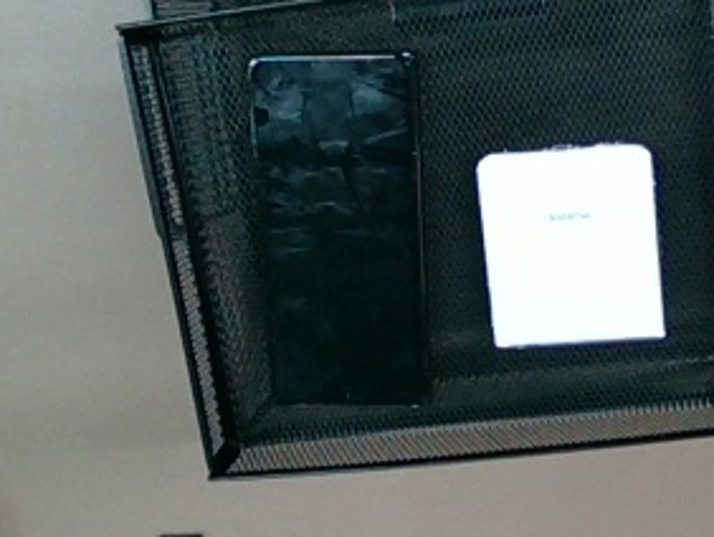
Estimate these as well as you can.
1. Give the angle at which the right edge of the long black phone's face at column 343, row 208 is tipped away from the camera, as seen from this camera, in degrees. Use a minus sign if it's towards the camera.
-17
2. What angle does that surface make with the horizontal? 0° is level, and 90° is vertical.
2 degrees
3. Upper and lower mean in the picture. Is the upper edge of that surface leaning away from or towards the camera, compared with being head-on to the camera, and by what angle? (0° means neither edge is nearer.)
towards by 12 degrees
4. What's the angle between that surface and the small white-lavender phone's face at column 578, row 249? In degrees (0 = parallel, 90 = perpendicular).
1 degree
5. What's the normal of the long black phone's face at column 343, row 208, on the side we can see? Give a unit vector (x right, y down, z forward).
[-0.28, 0.26, -0.93]
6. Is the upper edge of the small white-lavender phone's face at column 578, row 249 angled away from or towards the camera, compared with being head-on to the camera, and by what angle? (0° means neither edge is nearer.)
towards by 13 degrees
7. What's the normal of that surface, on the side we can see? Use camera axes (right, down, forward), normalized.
[-0.27, 0.24, -0.93]
